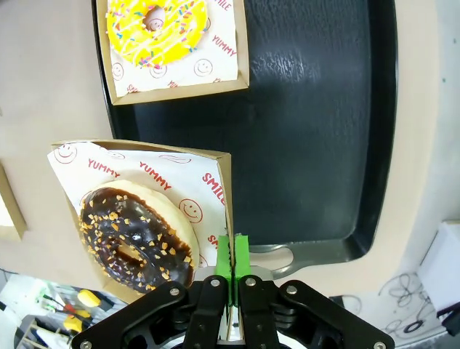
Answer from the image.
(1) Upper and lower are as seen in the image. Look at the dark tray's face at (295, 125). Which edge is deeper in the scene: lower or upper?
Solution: lower
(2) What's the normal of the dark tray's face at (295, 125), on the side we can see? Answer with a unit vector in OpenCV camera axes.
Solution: (-0.07, 0.43, -0.90)
